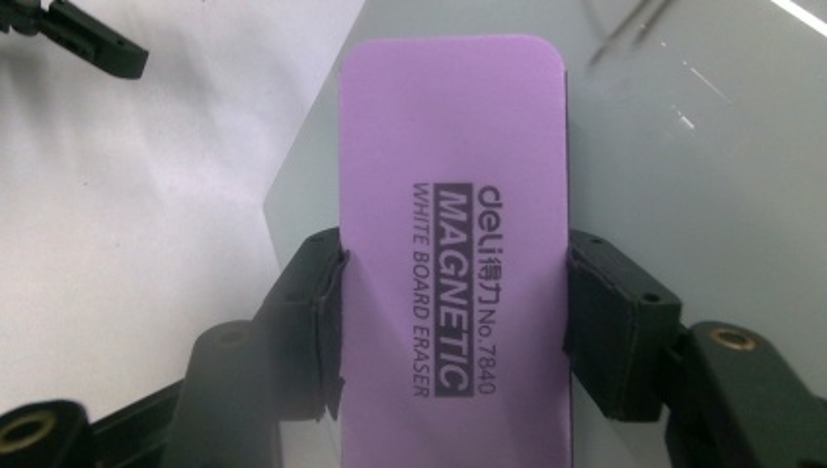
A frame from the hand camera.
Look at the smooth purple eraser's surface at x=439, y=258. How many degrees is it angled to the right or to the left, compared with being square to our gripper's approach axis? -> left by 6 deg
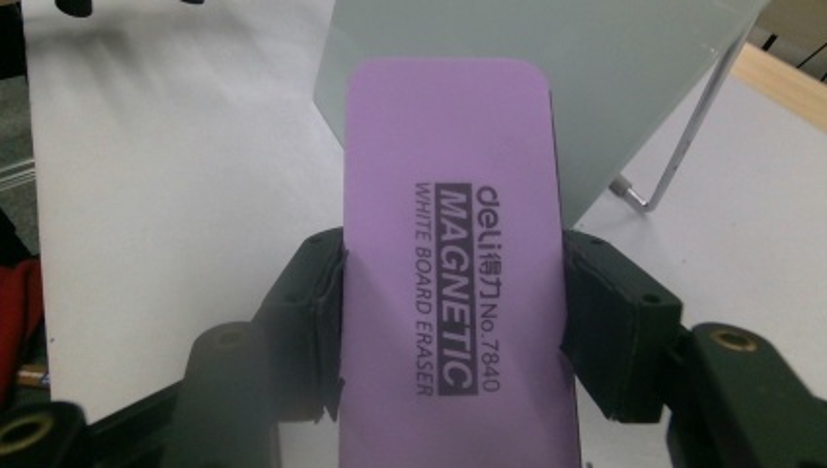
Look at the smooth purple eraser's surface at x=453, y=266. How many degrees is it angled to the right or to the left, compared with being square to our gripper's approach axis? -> left by 2 deg
